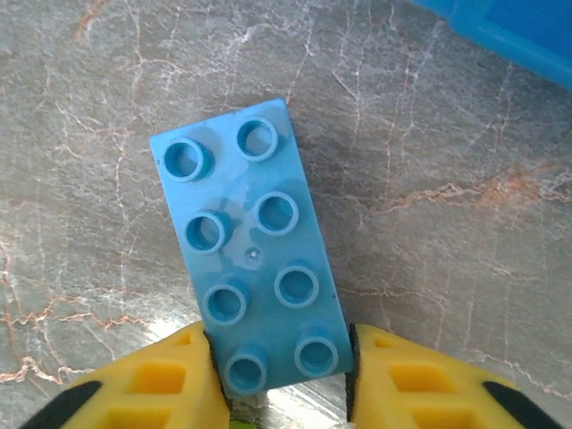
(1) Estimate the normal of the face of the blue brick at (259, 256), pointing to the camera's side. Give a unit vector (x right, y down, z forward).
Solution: (-0.08, 0.10, -0.99)
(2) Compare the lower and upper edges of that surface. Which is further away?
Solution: lower
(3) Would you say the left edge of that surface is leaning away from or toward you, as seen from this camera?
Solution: away
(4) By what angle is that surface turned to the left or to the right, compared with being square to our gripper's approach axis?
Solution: left by 4 degrees
